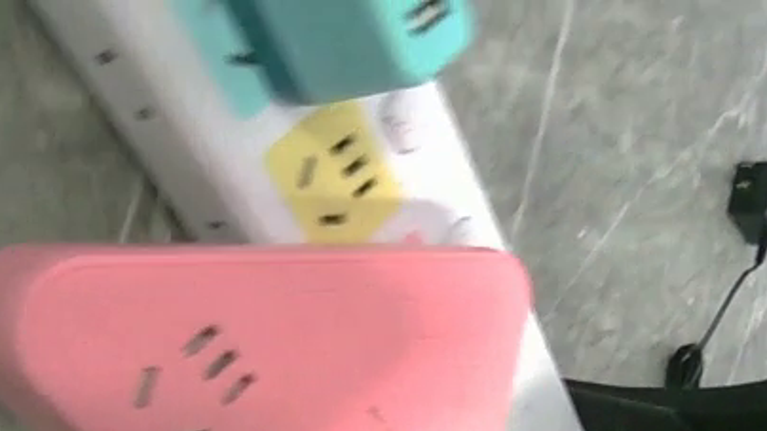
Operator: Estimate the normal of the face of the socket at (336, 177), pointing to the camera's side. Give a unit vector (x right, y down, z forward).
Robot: x=0.70, y=0.02, z=-0.71
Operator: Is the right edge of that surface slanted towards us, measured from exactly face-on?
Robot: nope
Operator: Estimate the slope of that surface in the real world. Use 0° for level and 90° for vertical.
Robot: 3 degrees
